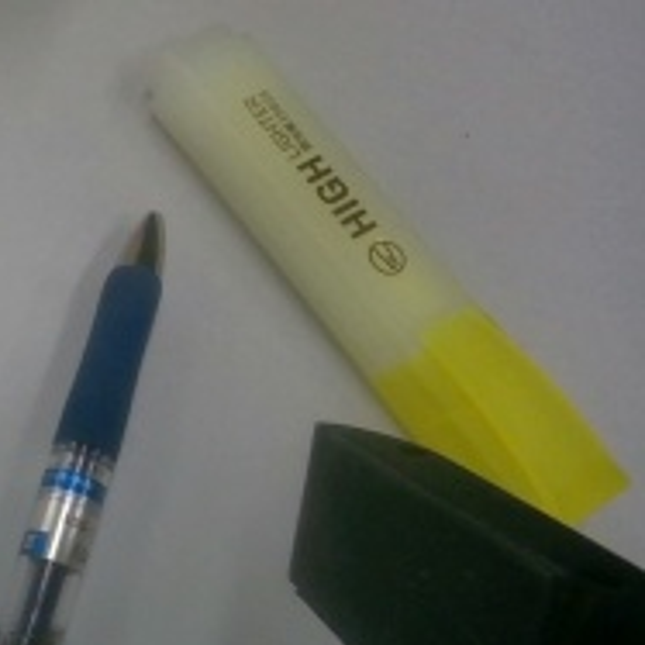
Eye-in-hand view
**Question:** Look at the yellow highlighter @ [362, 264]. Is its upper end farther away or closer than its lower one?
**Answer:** farther away

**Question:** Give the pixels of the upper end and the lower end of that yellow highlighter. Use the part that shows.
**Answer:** [173, 43] and [579, 518]

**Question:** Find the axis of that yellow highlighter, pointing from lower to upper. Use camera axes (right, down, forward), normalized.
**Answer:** [-0.58, -0.80, 0.18]

